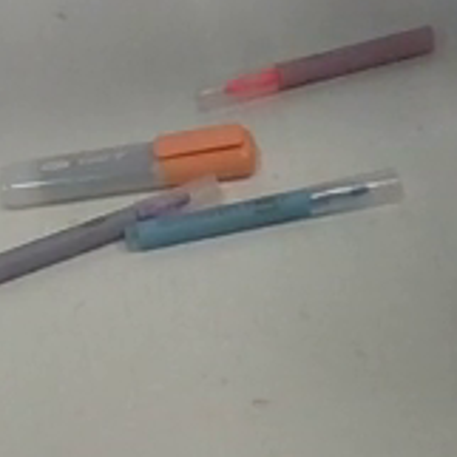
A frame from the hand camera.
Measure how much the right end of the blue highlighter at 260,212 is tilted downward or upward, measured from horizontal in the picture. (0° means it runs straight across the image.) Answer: 11 degrees up
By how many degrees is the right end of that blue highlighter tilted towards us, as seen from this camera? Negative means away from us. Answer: -6
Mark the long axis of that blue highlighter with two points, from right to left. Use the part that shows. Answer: 401,184 and 125,239
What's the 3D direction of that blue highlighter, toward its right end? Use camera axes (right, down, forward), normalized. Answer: (0.98, -0.17, 0.08)
